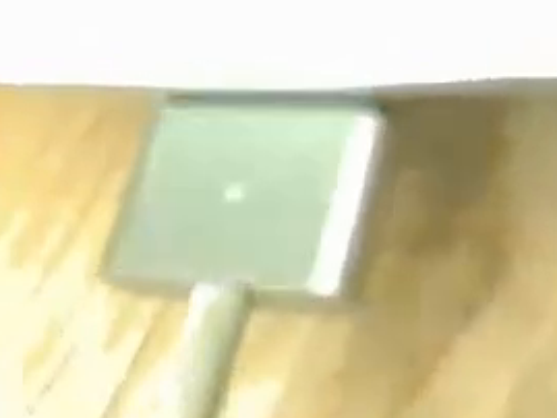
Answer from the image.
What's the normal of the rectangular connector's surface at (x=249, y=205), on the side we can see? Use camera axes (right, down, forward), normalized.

(-0.37, -0.21, -0.90)

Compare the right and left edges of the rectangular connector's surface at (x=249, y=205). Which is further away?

The left edge.

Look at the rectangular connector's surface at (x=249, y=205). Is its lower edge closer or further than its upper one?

Closer.

